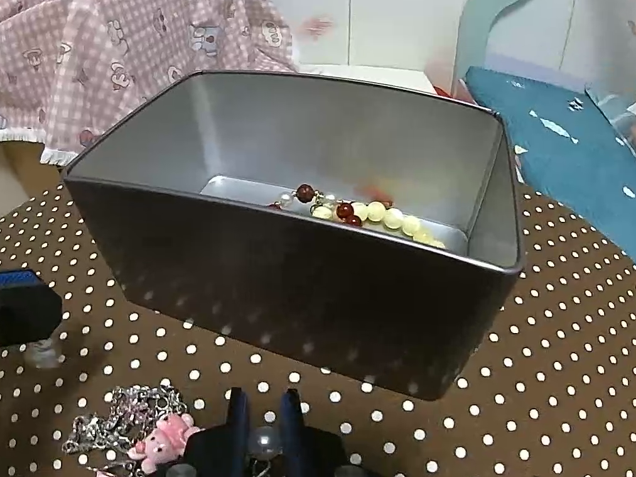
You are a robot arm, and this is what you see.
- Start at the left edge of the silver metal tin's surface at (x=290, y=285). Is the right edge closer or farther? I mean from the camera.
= Closer.
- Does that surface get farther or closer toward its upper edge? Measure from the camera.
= Closer.
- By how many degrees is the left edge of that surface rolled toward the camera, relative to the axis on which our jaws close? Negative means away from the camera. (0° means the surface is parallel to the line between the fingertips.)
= -24
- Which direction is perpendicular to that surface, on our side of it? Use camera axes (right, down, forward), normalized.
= (-0.32, 0.65, -0.69)
